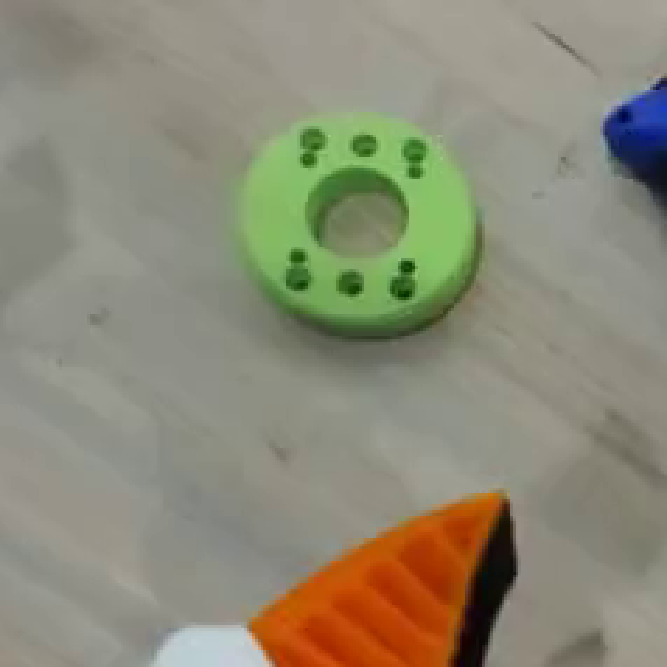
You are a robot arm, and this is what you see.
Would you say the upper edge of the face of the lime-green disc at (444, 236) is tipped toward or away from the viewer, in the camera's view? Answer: away from the viewer
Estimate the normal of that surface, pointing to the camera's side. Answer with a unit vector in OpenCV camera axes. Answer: (-0.18, -0.33, -0.93)
